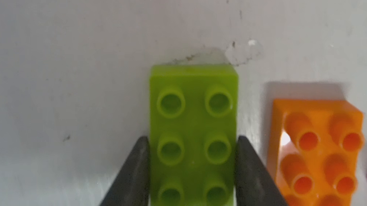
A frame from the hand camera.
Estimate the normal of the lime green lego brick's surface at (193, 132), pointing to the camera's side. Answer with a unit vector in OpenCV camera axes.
(0.02, 0.42, -0.91)
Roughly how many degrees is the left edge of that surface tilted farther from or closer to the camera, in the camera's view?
closer to the camera by 3°
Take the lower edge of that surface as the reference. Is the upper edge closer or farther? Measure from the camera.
closer
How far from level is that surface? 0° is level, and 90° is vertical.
4°
